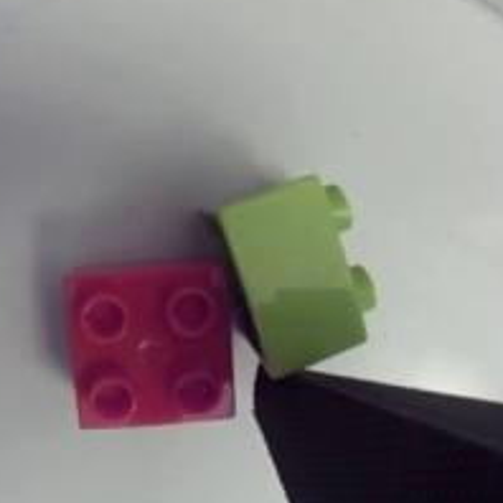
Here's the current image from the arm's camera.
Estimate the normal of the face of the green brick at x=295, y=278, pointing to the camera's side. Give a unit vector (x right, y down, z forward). (0.18, 0.08, -0.98)
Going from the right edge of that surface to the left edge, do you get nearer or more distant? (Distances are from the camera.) nearer
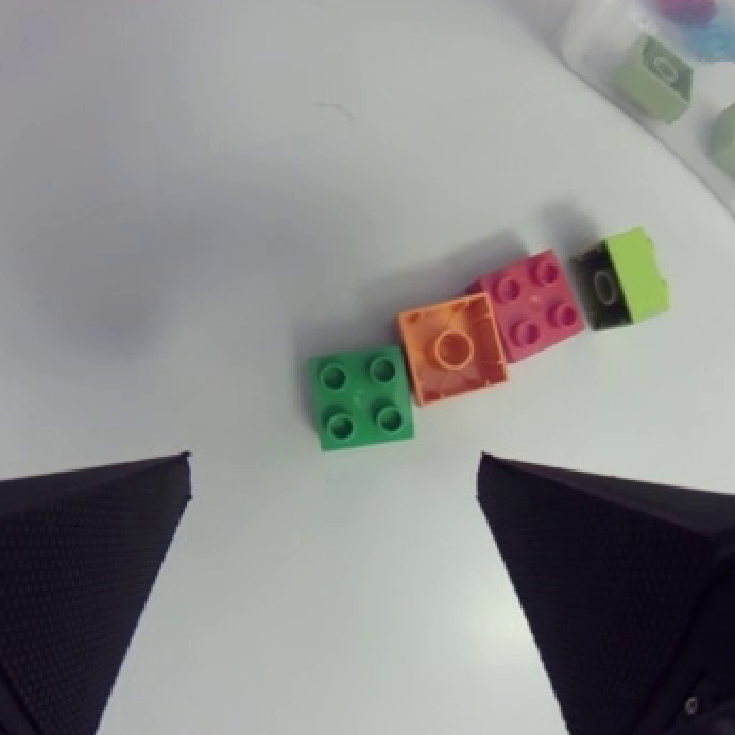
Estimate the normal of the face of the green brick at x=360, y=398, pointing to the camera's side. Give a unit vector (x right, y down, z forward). (0.03, 0.00, -1.00)
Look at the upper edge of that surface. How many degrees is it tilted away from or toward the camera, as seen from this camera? toward by 4 degrees
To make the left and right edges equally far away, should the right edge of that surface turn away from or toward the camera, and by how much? turn it toward the camera by 1 degree
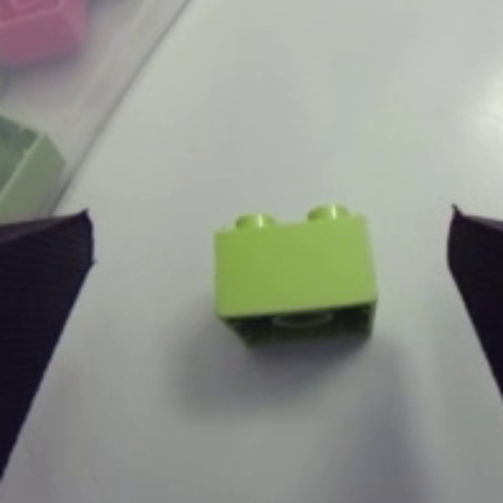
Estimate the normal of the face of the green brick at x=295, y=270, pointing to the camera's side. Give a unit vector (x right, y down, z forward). (-0.16, -0.33, -0.93)
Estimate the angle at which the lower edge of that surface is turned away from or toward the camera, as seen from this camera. toward by 17 degrees
